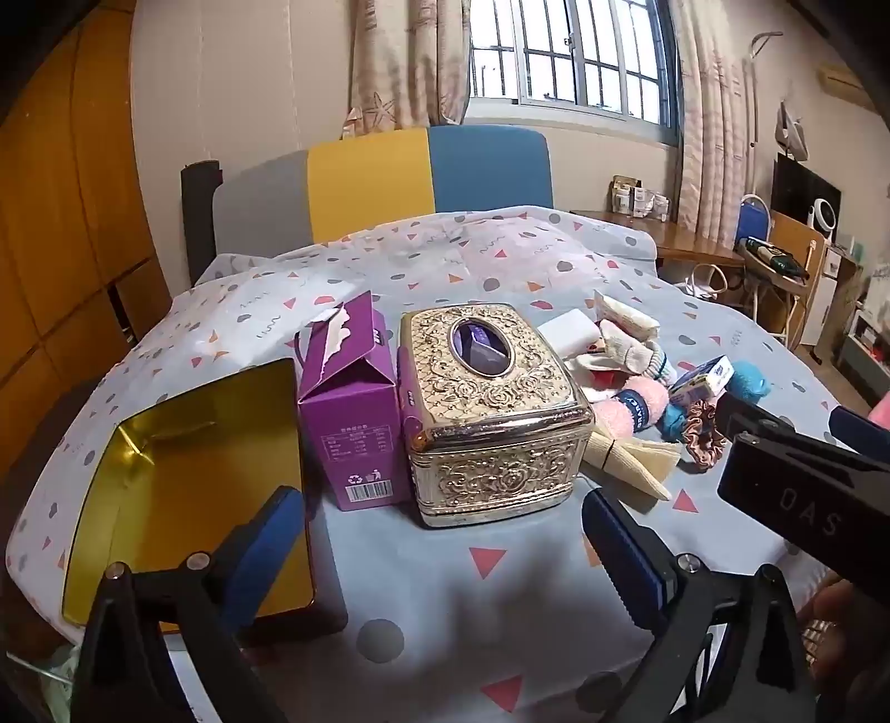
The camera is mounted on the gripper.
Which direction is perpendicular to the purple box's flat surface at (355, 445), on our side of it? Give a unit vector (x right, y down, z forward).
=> (0.26, 0.51, -0.82)
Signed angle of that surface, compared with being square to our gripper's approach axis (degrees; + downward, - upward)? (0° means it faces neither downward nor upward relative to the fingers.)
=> 21
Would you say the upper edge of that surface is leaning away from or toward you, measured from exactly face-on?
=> toward
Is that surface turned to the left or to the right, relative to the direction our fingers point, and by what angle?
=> right by 15°
